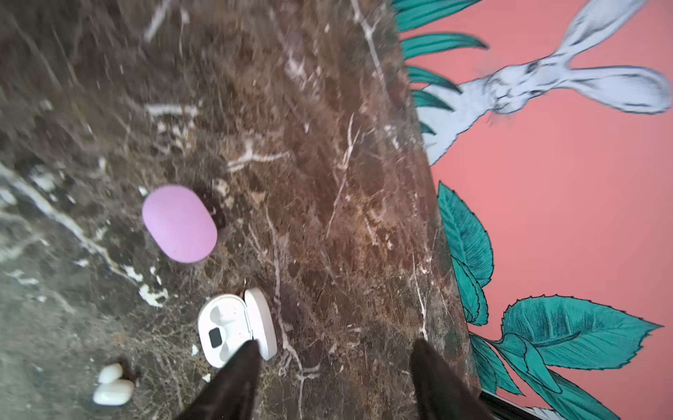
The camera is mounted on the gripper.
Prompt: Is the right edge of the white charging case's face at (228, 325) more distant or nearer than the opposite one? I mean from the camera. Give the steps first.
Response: Normal (right, down, forward): [0.66, -0.06, -0.75]
Result: More distant.

